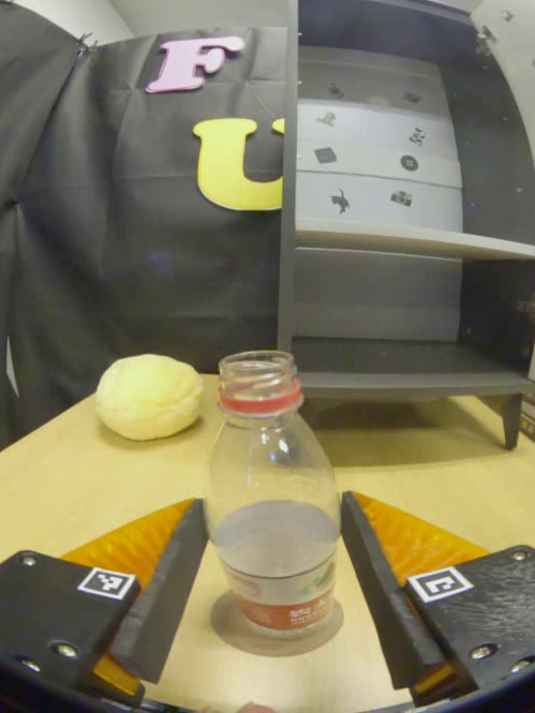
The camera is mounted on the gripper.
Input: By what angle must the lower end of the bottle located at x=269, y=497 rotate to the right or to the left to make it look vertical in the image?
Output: Turn it 6 degrees left.
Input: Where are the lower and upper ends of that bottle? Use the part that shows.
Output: x=286, y=638 and x=256, y=351
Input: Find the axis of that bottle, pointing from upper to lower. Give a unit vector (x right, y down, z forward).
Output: x=0.08, y=0.99, z=-0.10
